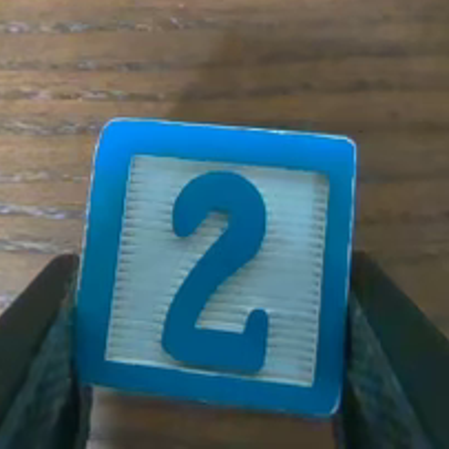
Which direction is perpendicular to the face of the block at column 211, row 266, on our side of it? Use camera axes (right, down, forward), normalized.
[-0.04, 0.06, -1.00]
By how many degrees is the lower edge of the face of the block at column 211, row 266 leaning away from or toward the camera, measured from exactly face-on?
away from the camera by 6 degrees
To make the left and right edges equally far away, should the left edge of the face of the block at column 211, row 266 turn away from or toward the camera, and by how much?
turn it toward the camera by 3 degrees
